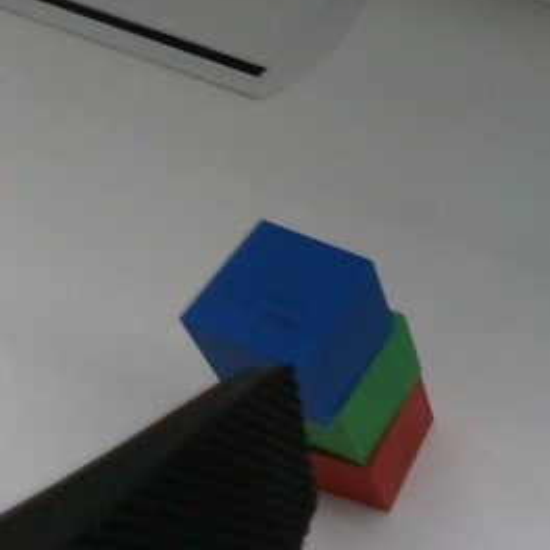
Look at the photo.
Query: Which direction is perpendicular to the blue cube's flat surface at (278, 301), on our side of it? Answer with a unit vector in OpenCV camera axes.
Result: x=-0.24, y=-0.52, z=-0.82
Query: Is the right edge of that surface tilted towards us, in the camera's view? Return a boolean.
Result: true
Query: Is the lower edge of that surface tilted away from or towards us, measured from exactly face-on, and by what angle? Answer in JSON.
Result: {"direction": "towards", "degrees": 31}
